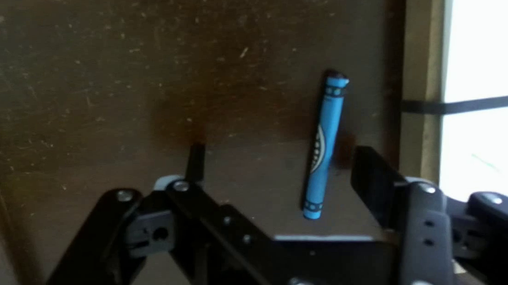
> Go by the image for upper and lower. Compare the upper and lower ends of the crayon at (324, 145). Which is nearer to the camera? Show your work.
Ends: lower (310, 219); upper (337, 71)
Axis, upper to lower (right, down, forward): [-0.10, 0.92, 0.37]
Result: the upper end
